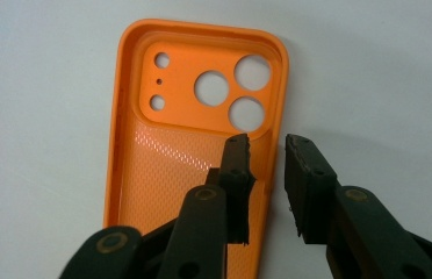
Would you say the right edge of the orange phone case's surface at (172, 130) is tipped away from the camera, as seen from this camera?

nope

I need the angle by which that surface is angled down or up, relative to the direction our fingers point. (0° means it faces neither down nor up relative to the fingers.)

up by 12°

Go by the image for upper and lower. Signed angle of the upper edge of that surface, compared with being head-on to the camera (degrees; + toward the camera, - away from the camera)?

4

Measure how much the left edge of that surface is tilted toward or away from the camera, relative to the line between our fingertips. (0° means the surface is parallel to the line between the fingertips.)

away from the camera by 3°

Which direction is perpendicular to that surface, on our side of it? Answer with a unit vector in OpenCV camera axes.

x=-0.16, y=0.10, z=-0.98

